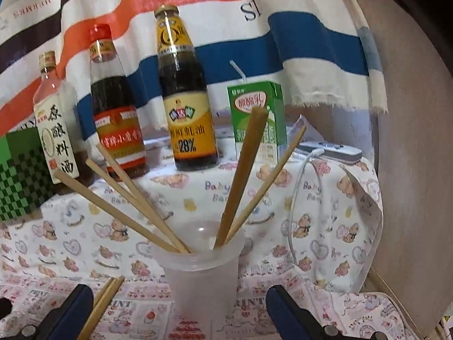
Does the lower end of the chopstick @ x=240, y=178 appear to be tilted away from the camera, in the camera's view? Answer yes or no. yes
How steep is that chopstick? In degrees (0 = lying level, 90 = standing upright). 58°
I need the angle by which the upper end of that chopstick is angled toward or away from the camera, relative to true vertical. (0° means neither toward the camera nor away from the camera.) 29° toward the camera
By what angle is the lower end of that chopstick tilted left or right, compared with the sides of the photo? 18° left
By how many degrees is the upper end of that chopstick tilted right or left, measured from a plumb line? 18° right
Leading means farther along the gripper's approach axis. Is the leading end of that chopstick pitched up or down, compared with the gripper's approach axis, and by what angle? 48° down
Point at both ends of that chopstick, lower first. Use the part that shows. x=216, y=249 and x=261, y=107
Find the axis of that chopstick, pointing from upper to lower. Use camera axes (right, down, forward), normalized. x=-0.19, y=0.75, z=0.63
